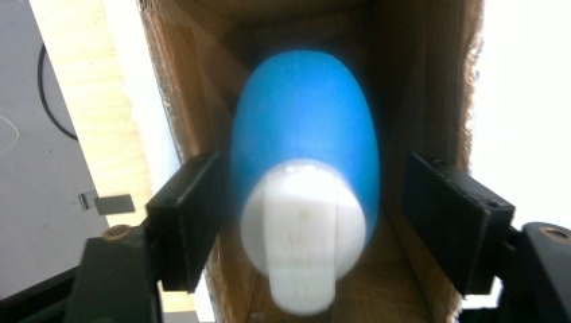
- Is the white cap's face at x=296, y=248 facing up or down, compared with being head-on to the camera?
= Down
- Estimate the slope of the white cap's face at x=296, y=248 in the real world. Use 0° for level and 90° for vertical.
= 11°
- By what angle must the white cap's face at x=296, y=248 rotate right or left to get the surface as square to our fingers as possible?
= Turn it 4° right
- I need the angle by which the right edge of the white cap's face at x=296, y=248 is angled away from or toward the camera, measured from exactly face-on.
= 2° toward
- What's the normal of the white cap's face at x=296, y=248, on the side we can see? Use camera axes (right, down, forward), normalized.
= (-0.06, 0.12, -0.99)
